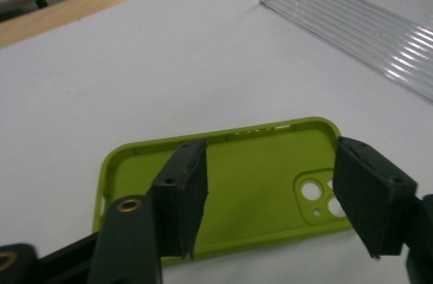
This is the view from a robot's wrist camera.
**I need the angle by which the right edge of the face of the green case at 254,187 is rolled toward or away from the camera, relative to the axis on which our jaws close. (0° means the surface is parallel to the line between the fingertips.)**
0 degrees.

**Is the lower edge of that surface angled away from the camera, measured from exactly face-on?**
Nope.

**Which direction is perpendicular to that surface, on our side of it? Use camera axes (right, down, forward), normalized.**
[-0.09, -0.56, -0.83]

